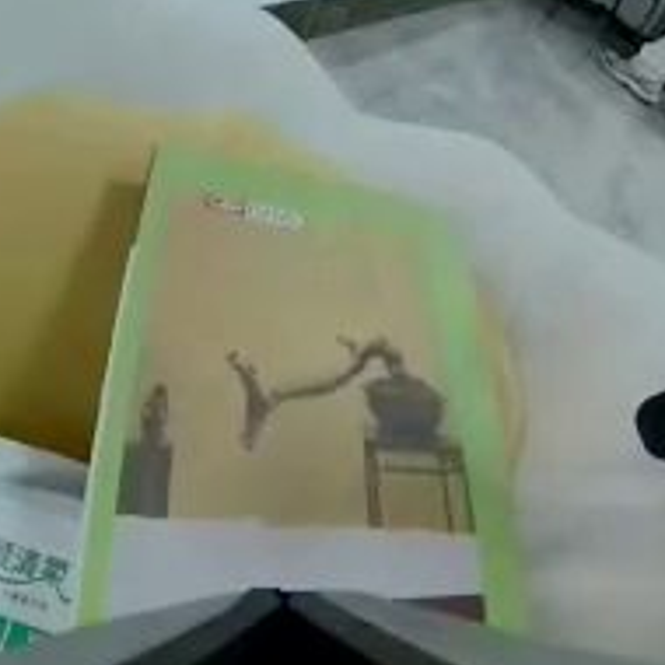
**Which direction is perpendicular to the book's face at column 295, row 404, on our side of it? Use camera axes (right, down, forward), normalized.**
(0.36, -0.50, -0.79)

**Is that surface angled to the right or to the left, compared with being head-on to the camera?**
to the right

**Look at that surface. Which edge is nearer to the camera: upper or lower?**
the lower edge

